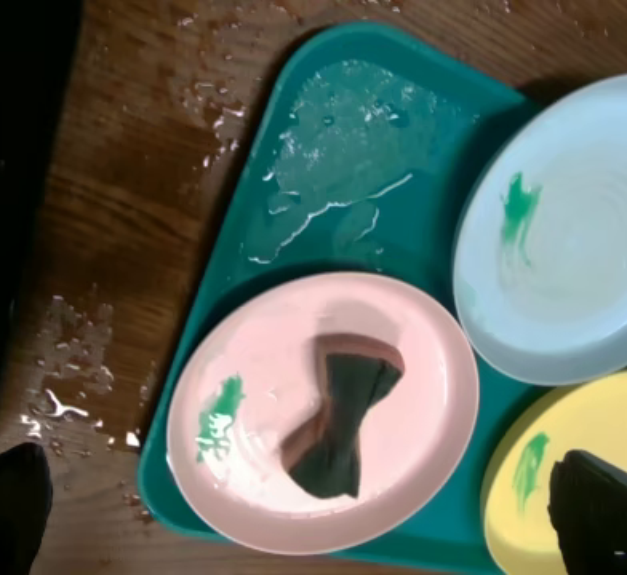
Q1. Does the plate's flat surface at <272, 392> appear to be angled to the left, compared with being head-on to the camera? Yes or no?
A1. No

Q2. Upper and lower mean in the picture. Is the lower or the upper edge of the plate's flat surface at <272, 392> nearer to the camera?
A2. The upper edge

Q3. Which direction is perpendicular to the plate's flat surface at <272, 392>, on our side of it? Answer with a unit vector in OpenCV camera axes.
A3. [0.25, 0.30, -0.92]

